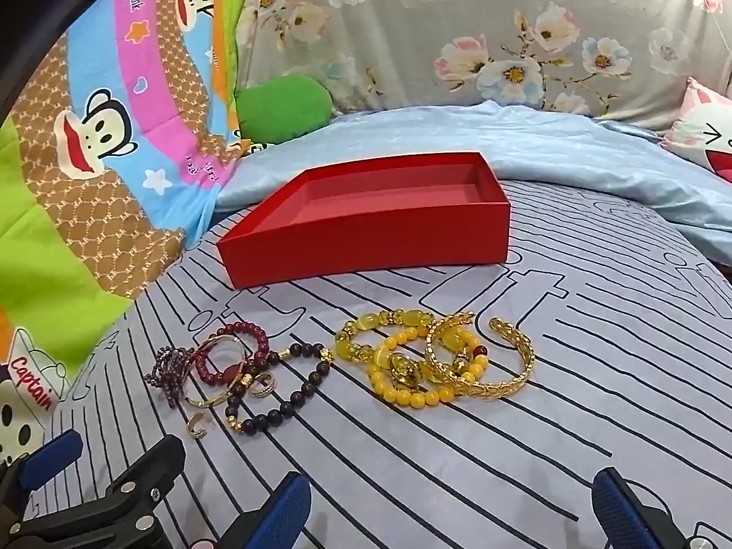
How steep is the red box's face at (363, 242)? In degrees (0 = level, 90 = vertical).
89°
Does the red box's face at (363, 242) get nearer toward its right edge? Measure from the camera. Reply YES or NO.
YES
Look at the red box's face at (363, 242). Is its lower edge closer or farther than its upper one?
farther
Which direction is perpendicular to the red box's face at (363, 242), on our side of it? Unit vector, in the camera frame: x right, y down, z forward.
x=-0.16, y=0.53, z=-0.83
